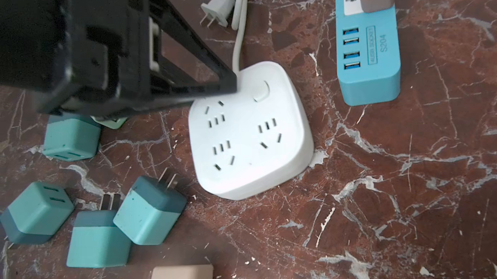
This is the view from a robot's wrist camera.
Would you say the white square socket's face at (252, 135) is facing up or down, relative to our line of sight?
up
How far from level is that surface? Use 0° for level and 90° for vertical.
2°
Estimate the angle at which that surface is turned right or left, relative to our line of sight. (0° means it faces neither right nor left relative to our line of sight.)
31° left
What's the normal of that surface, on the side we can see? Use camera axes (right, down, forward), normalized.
x=-0.48, y=-0.37, z=-0.80
